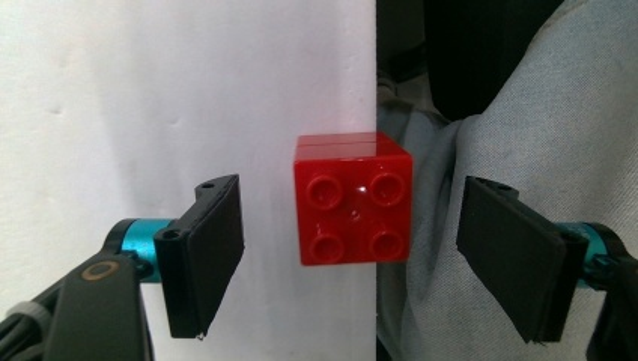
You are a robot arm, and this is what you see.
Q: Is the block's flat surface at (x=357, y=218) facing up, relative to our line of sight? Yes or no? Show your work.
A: Normal (right, down, forward): (0.01, 0.26, -0.97)
Result: no
